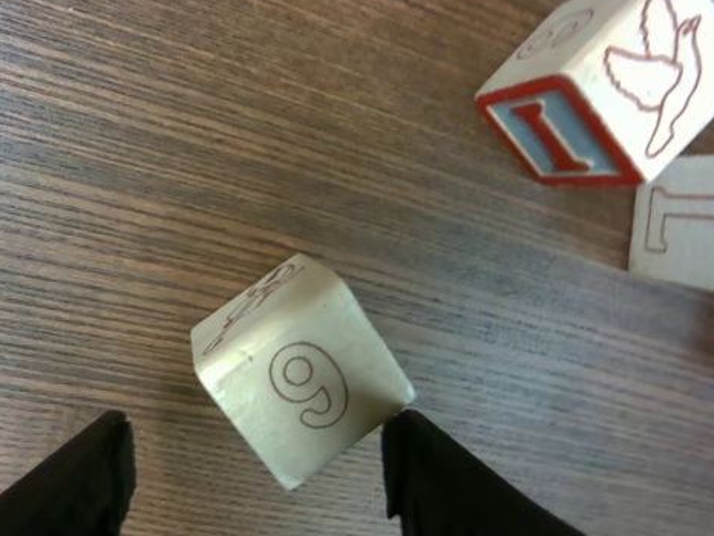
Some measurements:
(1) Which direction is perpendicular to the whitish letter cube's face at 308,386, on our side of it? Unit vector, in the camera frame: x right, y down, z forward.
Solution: [0.23, 0.13, -0.97]
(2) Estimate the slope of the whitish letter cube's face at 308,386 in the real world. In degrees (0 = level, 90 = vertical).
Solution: 7 deg.
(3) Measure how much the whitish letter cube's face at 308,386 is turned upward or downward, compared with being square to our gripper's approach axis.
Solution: 19 deg up.
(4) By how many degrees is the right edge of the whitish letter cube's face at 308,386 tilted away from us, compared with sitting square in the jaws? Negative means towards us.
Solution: 3
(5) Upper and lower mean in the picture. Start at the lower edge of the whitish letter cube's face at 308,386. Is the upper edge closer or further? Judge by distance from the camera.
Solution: Closer.
